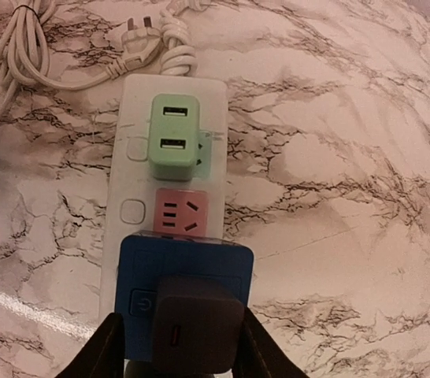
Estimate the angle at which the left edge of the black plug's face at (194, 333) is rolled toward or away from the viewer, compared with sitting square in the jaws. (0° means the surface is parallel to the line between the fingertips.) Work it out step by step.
Normal (right, down, forward): x=0.16, y=-0.14, z=-0.98
Line between the fingertips: x=0.99, y=-0.01, z=0.16
Result: 0°

